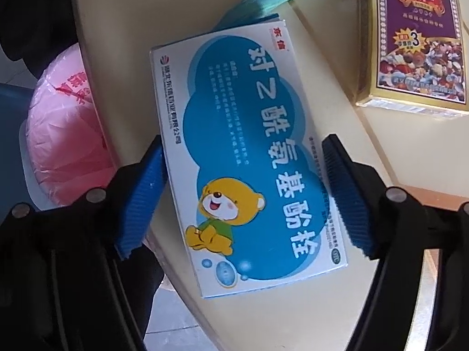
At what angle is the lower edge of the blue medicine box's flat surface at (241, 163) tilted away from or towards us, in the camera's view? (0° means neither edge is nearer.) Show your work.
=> Normal (right, down, forward): x=-0.08, y=0.06, z=-1.00
Result: 1° away
